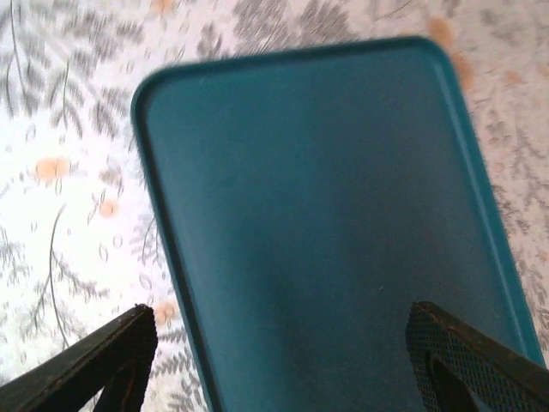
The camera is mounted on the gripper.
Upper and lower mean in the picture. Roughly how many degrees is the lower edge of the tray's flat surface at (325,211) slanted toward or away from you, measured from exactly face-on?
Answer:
toward by 7 deg
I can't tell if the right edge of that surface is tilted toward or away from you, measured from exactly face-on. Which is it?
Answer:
away
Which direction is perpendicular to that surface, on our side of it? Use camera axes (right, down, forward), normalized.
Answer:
[0.27, -0.12, -0.96]
